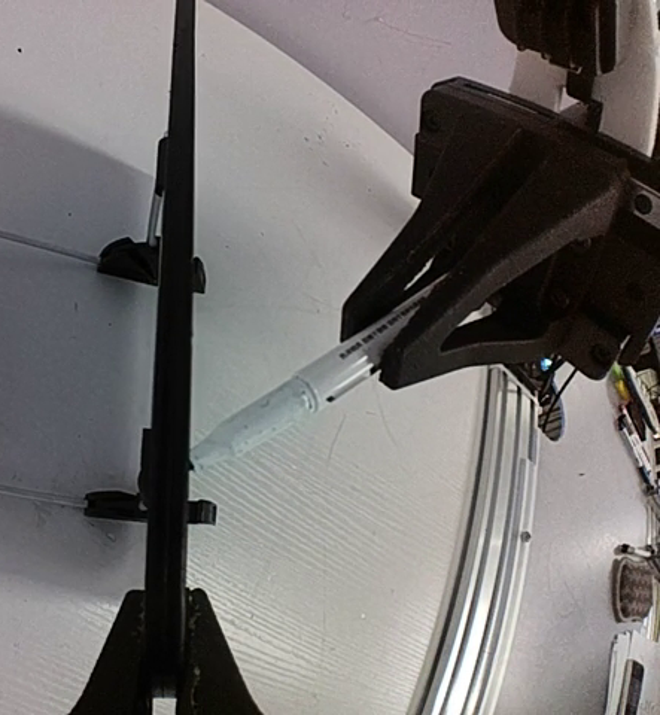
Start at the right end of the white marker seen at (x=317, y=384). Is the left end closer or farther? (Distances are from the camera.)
closer
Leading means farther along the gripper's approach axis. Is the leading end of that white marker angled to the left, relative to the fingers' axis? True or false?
false
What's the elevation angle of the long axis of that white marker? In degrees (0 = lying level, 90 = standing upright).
24 deg
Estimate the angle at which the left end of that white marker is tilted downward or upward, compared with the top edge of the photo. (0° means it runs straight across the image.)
36 deg down
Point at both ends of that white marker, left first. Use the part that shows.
(x=193, y=468) and (x=436, y=294)
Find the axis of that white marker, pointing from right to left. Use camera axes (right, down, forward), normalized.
[-0.76, 0.53, -0.38]
